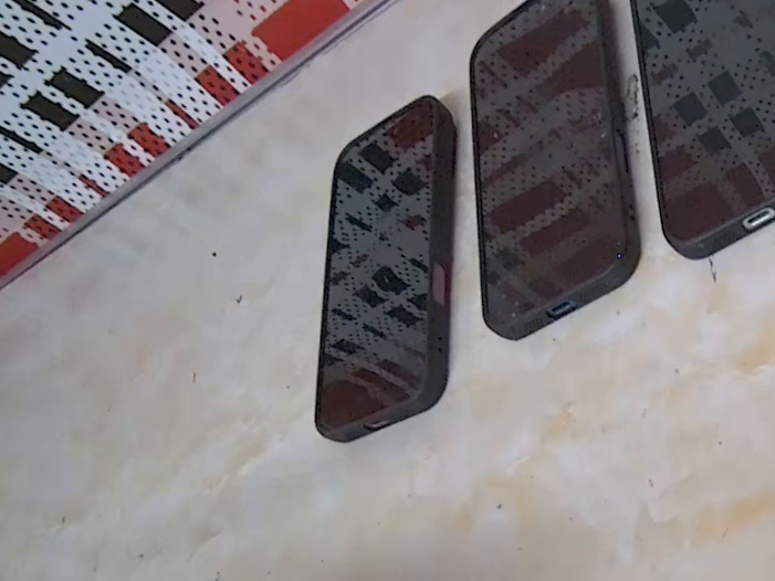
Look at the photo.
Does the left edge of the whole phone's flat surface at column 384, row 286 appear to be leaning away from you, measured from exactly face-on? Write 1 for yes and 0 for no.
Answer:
1
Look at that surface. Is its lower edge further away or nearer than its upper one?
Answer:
Nearer.
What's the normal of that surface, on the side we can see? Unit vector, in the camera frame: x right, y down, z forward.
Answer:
x=-0.76, y=-0.42, z=-0.49
